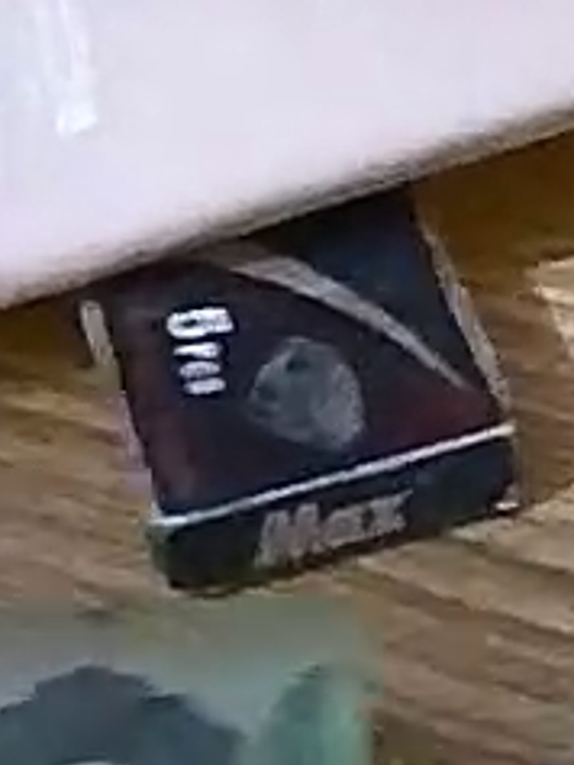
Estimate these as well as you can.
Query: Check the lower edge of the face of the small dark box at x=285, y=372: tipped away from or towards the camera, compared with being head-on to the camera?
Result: Towards the camera
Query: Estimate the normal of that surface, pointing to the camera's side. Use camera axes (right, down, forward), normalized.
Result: [-0.07, -0.55, -0.83]
